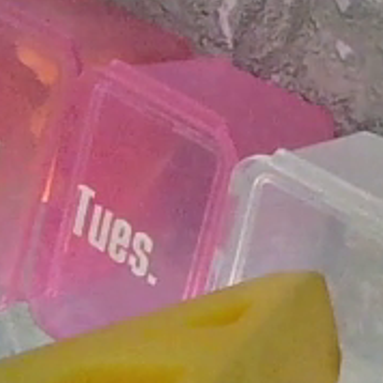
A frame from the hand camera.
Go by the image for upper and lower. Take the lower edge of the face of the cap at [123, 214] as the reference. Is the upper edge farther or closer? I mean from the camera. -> closer
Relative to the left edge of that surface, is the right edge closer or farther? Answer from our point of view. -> closer
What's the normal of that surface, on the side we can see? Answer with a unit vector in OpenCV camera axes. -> x=-0.69, y=0.15, z=-0.71
